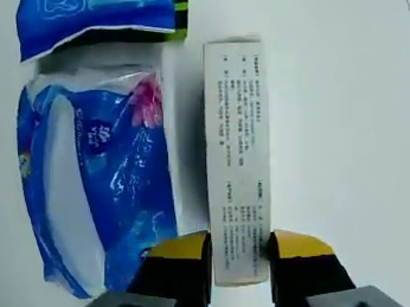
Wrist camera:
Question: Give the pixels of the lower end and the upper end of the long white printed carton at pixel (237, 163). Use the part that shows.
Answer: (243, 286) and (232, 39)

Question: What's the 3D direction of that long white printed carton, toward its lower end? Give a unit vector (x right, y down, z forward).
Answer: x=0.05, y=0.99, z=0.11

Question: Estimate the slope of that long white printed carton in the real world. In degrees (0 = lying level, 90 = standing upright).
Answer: 1°.

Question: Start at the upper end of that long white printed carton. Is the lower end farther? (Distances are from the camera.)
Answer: Yes.

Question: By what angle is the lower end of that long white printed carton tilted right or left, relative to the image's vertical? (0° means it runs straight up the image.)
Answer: Right by 2°.

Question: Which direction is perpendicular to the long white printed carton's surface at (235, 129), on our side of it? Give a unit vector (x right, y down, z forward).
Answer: x=-0.10, y=0.10, z=-0.99

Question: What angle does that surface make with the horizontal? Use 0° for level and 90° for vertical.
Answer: 10°.

